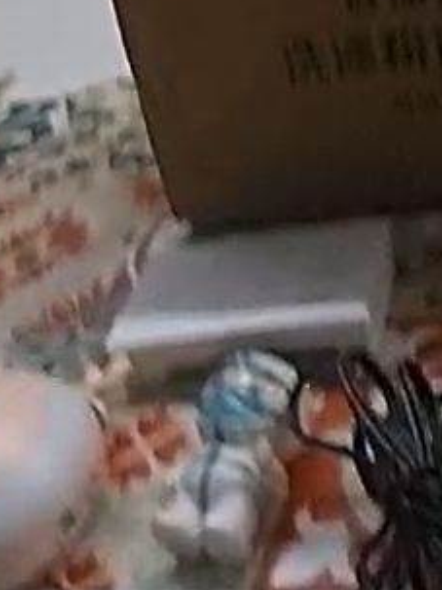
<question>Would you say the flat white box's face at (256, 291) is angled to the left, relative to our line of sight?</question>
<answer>Yes</answer>
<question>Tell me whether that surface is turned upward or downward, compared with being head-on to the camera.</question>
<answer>Upward</answer>
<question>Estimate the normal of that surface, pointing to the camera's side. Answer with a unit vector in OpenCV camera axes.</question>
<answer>[-0.27, -0.83, -0.49]</answer>
